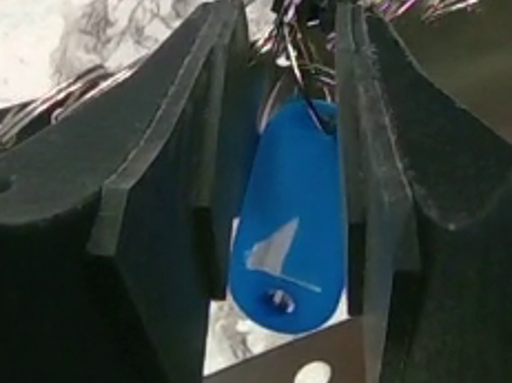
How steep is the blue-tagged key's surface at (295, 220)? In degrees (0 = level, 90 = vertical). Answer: 41°
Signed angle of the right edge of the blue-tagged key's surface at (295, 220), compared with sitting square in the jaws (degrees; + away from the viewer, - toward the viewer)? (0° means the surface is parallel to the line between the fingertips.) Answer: -7
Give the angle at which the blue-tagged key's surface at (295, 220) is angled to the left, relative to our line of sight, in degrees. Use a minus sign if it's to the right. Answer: 9
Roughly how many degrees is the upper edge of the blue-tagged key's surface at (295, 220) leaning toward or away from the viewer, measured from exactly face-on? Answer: Toward by 10°
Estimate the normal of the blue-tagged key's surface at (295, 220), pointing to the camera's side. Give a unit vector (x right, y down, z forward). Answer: [-0.21, 0.14, -0.97]
